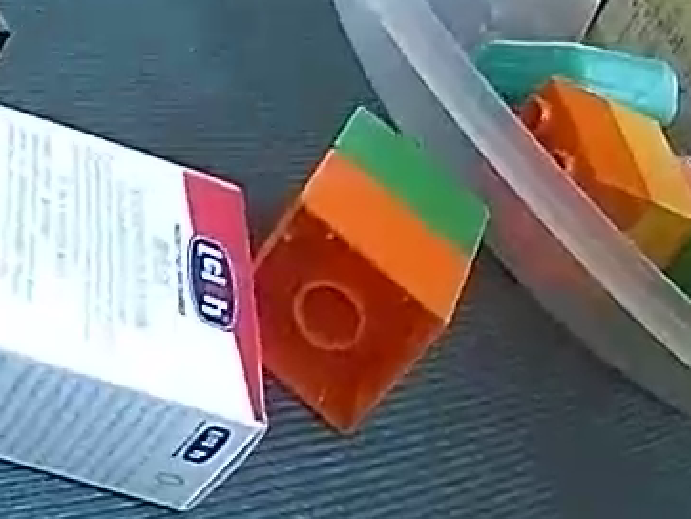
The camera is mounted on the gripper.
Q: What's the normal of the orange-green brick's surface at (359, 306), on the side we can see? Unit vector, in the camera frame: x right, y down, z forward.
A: x=-0.30, y=0.48, z=-0.82
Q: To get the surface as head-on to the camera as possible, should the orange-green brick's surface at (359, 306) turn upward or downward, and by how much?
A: turn it 32° upward
